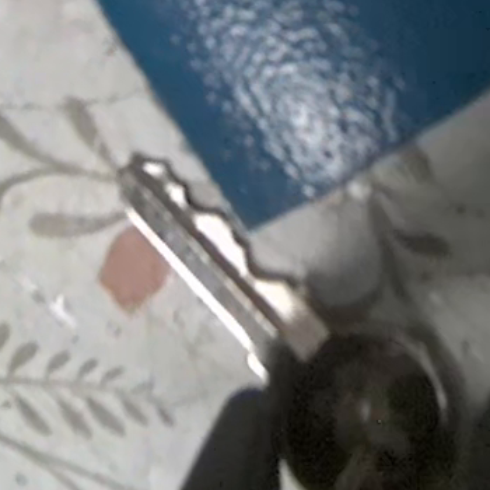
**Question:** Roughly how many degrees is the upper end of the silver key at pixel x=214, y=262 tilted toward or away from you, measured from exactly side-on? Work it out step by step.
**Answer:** Ends: upper x=125, y=165; lower x=307, y=361
Axis, lower to upper (right, down, forward): [-0.72, -0.69, -0.05]
Result: Toward me by 2 degrees

